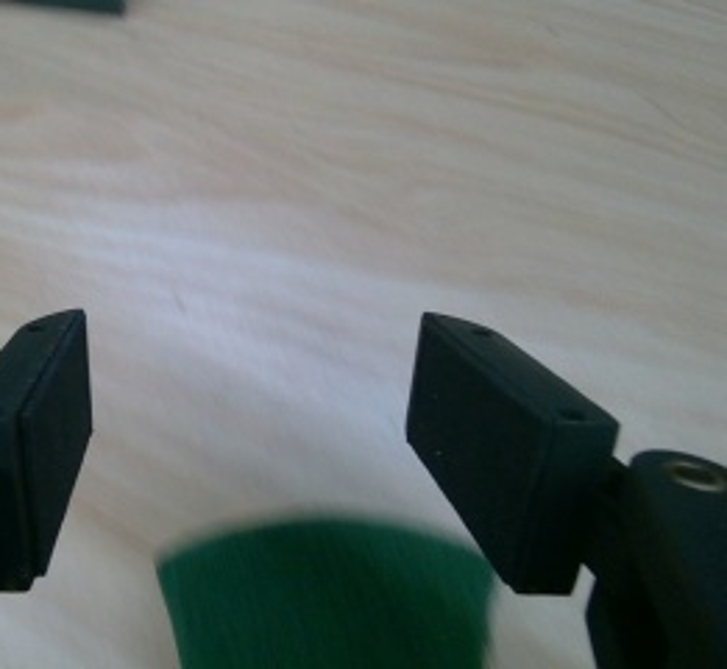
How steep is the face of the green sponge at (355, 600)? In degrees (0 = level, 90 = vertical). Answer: 2°
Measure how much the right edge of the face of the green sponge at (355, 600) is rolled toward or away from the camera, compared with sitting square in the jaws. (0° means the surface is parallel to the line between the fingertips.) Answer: 3° toward the camera
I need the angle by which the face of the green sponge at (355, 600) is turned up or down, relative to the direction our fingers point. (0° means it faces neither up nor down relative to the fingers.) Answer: 42° up
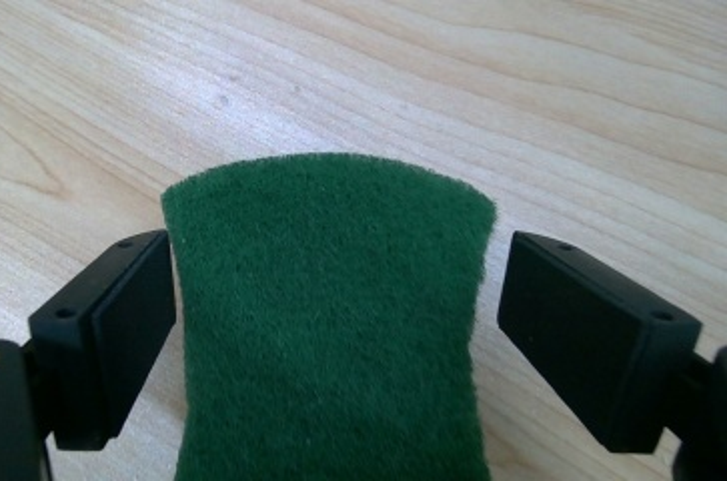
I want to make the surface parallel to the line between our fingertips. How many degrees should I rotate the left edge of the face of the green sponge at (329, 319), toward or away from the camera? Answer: turn it 1° away from the camera
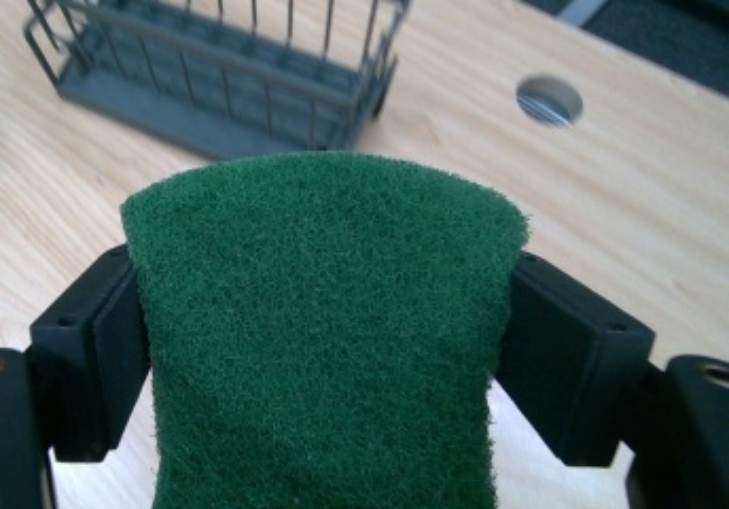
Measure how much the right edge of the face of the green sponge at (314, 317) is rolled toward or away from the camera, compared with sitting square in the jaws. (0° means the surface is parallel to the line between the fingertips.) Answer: 0°
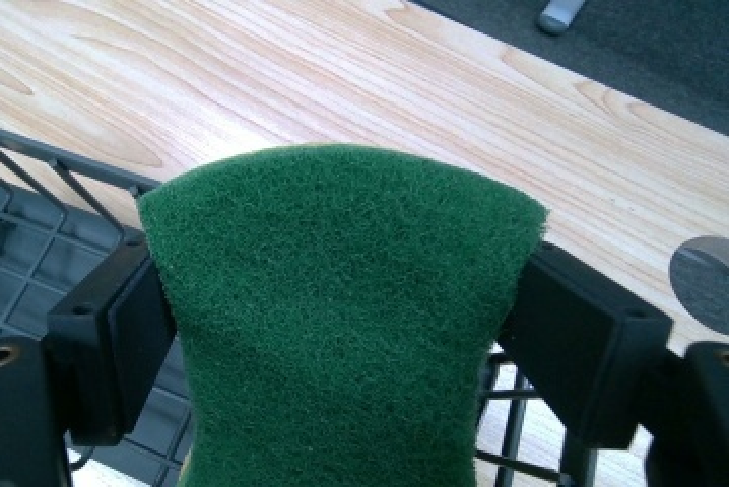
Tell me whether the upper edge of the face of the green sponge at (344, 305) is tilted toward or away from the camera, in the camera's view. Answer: toward the camera
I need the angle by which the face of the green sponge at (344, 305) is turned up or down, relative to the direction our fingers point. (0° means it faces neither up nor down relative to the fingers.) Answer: 14° up
